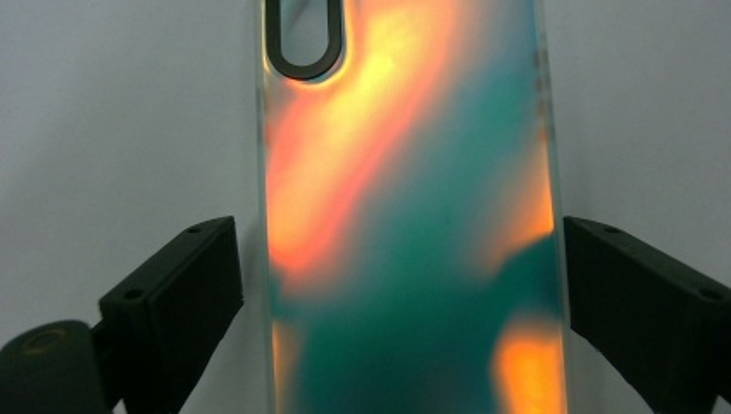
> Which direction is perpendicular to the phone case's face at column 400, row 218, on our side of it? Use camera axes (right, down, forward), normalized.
x=-0.03, y=-0.07, z=-1.00
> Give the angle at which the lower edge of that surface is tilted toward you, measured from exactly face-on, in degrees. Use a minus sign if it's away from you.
2
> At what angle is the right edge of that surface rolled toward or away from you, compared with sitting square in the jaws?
2° toward me.
